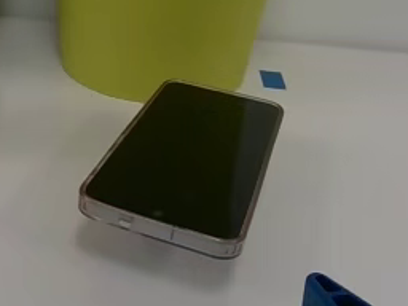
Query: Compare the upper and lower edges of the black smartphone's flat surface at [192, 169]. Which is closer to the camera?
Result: Lower.
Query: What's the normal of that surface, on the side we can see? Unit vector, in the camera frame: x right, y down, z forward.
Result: (0.17, -0.85, -0.49)
